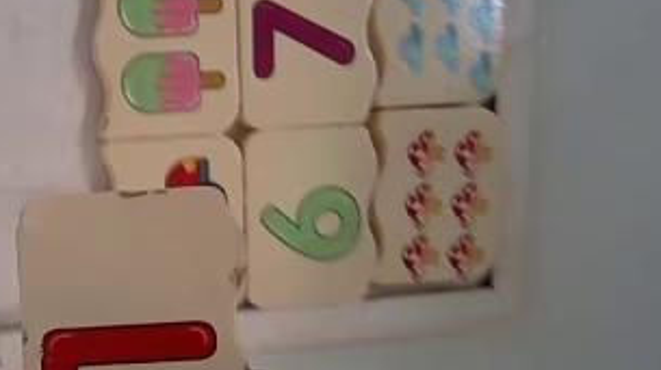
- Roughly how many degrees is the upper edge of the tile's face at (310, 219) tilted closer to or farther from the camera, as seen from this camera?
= Closer to the camera by 5 deg
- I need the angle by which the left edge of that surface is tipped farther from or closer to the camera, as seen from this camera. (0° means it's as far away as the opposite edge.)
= Closer to the camera by 26 deg
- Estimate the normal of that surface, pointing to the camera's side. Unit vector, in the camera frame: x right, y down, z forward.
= (0.45, 0.04, -0.89)
